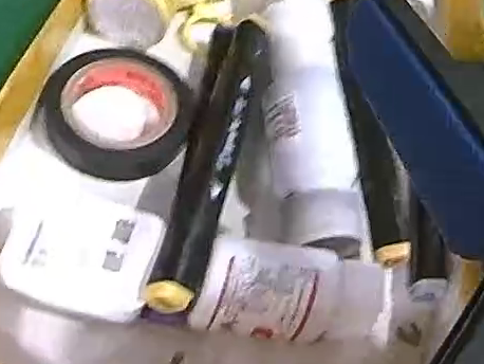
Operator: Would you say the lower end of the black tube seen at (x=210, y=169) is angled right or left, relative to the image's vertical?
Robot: left
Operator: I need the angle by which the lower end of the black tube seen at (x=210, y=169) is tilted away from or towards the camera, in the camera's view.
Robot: 36 degrees towards
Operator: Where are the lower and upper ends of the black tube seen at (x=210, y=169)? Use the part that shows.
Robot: (x=159, y=312) and (x=253, y=21)
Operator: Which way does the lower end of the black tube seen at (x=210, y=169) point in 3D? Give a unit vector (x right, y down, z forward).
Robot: x=-0.19, y=0.81, z=-0.56
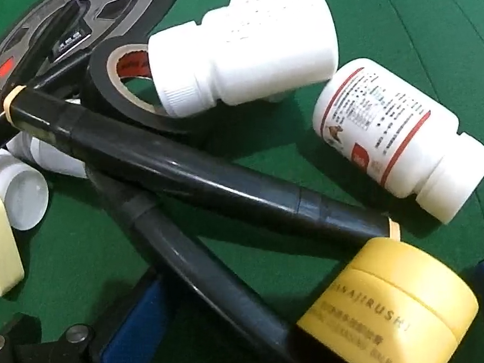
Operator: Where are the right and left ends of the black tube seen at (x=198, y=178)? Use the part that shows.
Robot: (x=397, y=239) and (x=10, y=103)
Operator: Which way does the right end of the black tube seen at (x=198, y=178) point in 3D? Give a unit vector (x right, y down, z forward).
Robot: x=0.95, y=0.31, z=0.00
